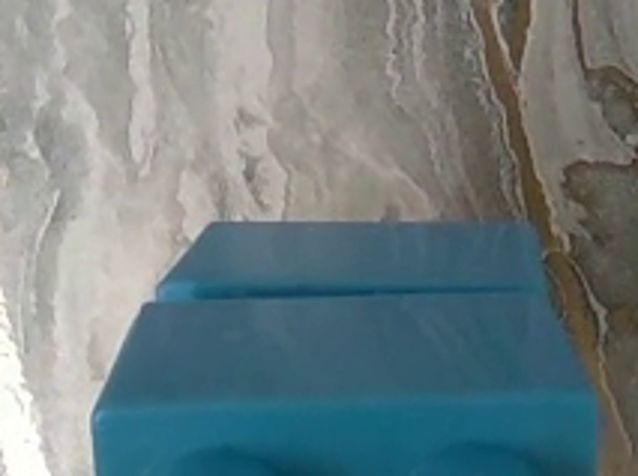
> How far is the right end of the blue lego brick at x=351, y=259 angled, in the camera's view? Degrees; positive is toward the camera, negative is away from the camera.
10
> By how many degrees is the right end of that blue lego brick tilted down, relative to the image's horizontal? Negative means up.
1
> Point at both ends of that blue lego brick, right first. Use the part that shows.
x=543, y=260 and x=160, y=257
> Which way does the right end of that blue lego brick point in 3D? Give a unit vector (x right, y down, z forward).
(0.98, 0.01, -0.20)
